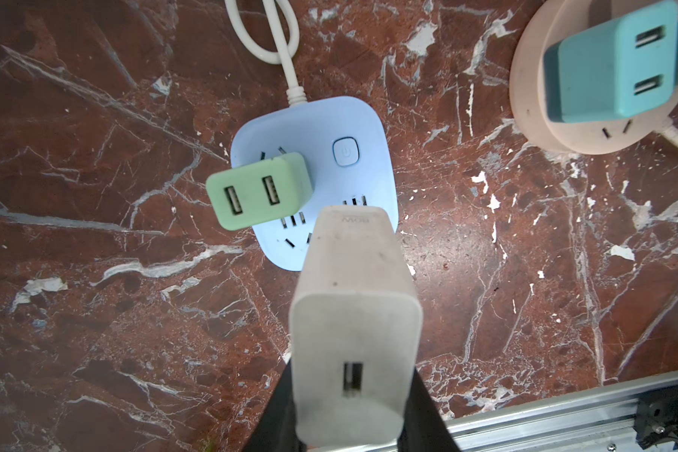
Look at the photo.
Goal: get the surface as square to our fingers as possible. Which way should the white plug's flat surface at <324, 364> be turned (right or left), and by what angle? Turn it left by 1 degree.
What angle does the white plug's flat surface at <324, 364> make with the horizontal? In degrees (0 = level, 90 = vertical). 3 degrees.
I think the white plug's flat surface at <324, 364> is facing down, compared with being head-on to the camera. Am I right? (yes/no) Yes.
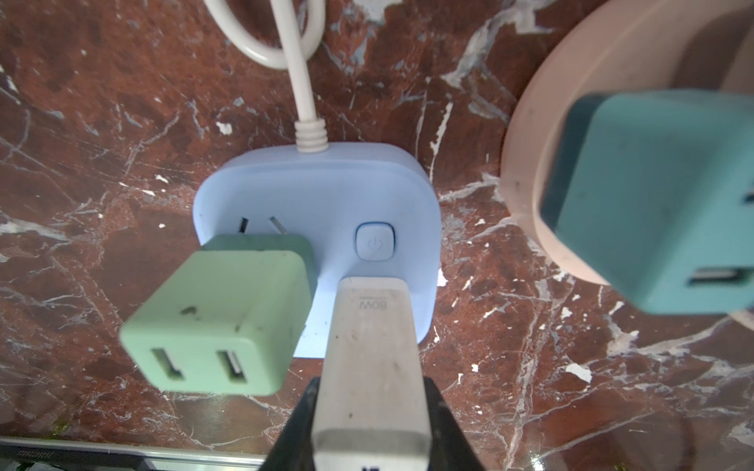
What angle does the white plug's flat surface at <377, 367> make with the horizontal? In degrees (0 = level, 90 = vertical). 89 degrees.
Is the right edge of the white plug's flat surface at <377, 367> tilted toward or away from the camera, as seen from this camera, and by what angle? Away from the camera by 5 degrees.
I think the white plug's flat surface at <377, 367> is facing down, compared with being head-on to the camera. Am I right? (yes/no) No.
